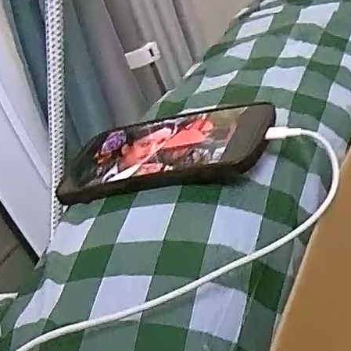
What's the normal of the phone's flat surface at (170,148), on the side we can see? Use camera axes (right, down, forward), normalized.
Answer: x=-0.34, y=-0.79, z=-0.51
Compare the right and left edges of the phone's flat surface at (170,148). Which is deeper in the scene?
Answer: the left edge
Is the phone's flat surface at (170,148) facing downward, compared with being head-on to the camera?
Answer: no
